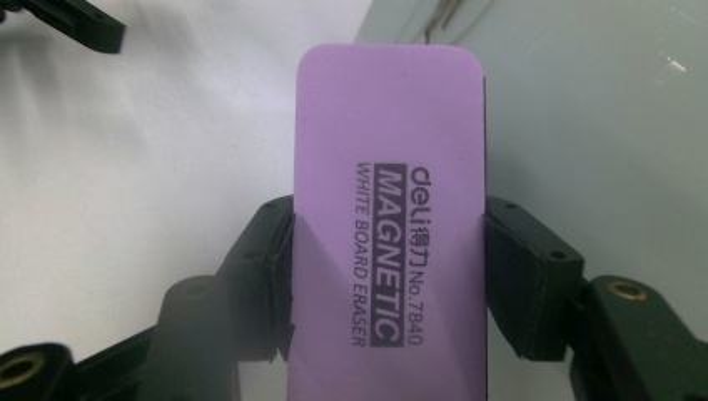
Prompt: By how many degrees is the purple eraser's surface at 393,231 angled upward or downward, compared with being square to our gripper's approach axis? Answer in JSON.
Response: {"direction": "up", "degrees": 23}

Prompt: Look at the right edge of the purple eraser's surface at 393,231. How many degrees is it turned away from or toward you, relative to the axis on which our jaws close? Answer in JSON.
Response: {"direction": "toward", "degrees": 2}

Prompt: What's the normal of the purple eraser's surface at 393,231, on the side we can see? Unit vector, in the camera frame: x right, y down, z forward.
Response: x=-0.02, y=-0.10, z=-1.00

